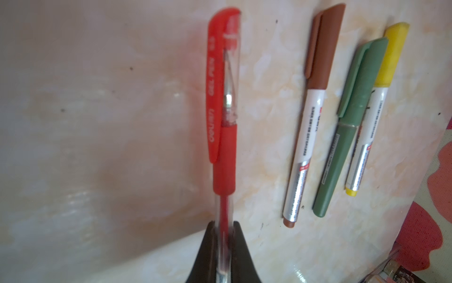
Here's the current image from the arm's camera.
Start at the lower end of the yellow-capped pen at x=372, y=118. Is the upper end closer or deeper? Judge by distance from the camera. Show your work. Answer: Ends: upper x=402, y=22; lower x=348, y=194
Axis, lower to upper (right, down, forward): x=0.01, y=-0.93, z=-0.36
Result: Closer
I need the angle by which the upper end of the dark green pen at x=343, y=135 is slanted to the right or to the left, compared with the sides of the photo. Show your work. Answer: Ends: upper x=374, y=38; lower x=318, y=216
Result: Right by 17°
